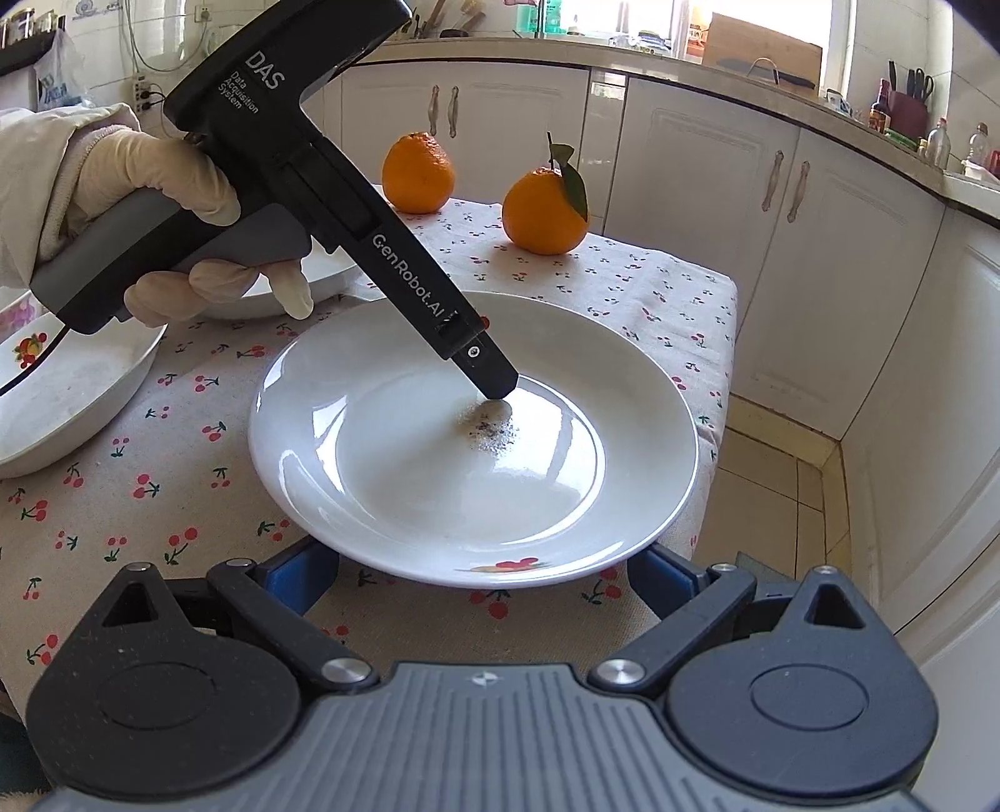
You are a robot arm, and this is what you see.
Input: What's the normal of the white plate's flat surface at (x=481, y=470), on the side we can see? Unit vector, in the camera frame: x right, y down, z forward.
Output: [0.08, -0.76, -0.65]
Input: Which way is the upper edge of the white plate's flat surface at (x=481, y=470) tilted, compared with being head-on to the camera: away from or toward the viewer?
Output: away
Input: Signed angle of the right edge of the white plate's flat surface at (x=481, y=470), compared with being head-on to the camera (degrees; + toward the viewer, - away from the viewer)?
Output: -4
